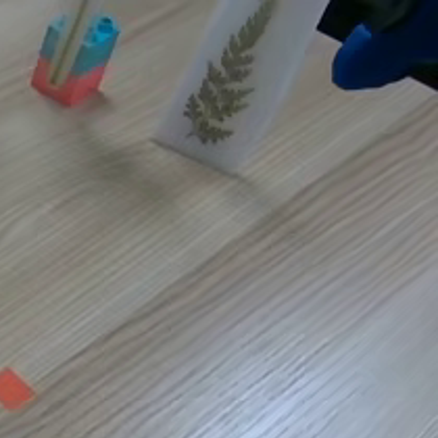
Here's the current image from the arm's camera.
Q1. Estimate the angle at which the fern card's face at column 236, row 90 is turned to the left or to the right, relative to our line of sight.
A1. Left by 11 deg.

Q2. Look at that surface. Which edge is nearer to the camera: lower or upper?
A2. Upper.

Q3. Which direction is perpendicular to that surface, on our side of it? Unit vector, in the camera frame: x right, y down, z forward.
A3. (-0.20, 0.48, -0.85)

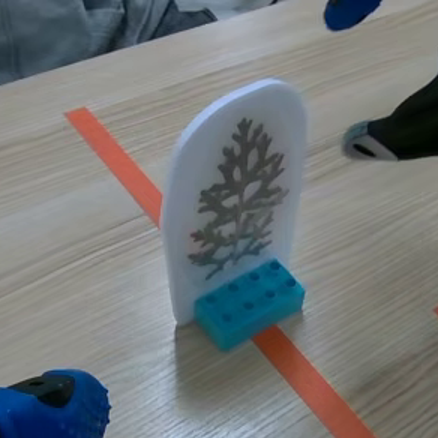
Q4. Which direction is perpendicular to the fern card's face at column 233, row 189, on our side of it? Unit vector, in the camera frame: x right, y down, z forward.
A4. (0.55, 0.57, -0.60)

